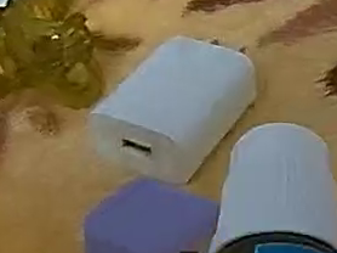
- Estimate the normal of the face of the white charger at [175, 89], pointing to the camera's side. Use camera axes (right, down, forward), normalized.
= (-0.13, -0.72, -0.68)
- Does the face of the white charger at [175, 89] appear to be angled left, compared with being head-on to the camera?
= yes
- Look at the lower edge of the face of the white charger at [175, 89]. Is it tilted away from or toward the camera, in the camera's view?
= toward the camera
